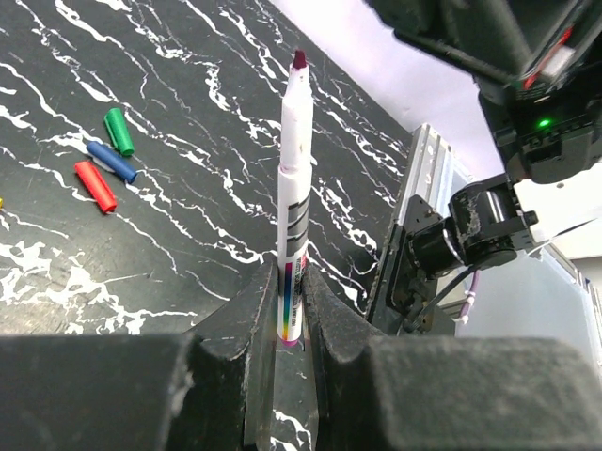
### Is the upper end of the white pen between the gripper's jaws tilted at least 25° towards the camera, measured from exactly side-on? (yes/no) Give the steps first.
Ends: upper [299, 51]; lower [289, 345]
Axis, lower to upper (right, down, forward): (0.04, -0.77, -0.64)
Result: yes

